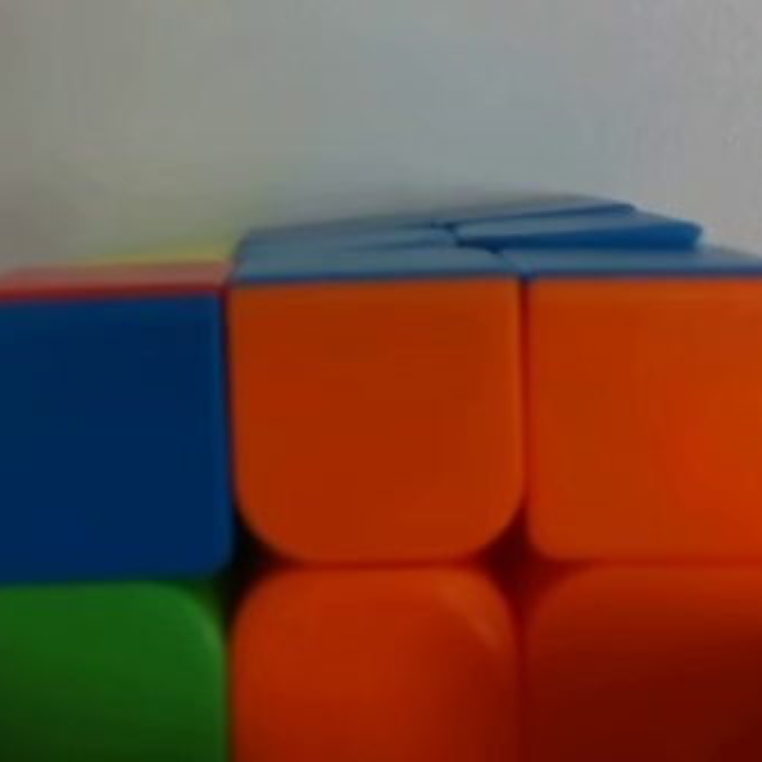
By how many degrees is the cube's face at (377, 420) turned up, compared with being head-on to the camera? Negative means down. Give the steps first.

Normal (right, down, forward): x=-0.02, y=0.17, z=-0.98
Result: -12

